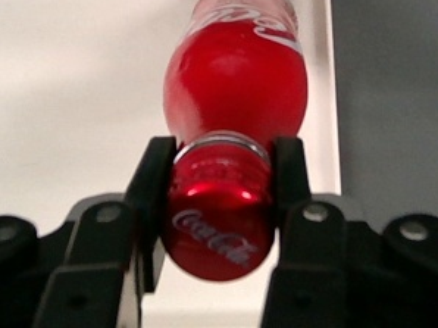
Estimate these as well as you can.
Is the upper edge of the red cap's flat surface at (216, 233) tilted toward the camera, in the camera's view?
Yes
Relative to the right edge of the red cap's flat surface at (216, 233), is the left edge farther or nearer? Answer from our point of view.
Farther
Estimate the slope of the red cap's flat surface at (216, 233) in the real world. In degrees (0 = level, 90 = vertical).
6 deg
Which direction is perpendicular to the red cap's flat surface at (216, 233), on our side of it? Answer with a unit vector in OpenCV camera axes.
x=-0.14, y=0.52, z=-0.85
